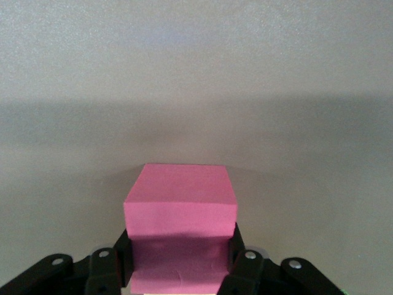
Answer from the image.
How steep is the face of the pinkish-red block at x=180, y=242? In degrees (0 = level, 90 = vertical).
2°.
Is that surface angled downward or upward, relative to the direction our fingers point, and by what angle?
12° down.
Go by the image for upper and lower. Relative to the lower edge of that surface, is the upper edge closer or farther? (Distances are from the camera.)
Closer.
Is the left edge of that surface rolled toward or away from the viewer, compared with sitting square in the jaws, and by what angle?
2° toward.
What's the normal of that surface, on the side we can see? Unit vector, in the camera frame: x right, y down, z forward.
[0.02, 0.27, -0.96]
